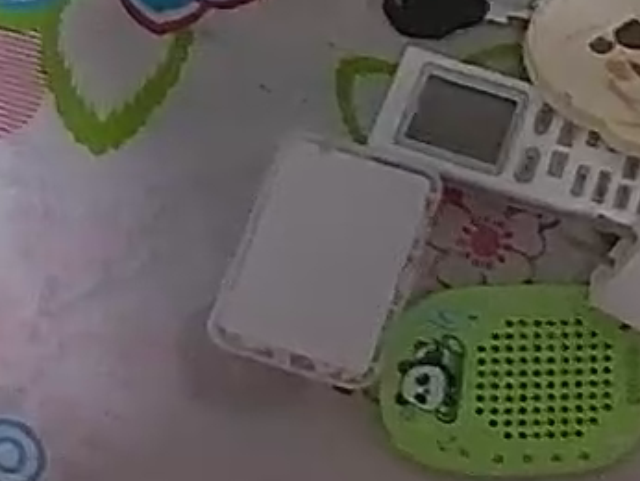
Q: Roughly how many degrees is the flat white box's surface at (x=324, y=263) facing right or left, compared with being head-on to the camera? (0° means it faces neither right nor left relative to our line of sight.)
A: Left by 2°
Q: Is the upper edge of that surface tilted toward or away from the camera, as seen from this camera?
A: Away
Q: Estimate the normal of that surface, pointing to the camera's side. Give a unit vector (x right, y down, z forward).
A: (-0.04, -0.18, -0.98)
